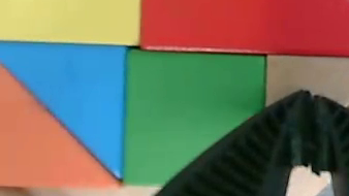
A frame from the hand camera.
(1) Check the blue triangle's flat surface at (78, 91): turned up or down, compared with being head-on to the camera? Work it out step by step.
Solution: Normal (right, down, forward): (-0.28, 0.19, -0.94)
Result: Down.
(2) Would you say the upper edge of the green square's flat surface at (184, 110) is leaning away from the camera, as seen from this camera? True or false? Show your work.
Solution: Normal (right, down, forward): (-0.28, 0.17, -0.95)
Result: False.
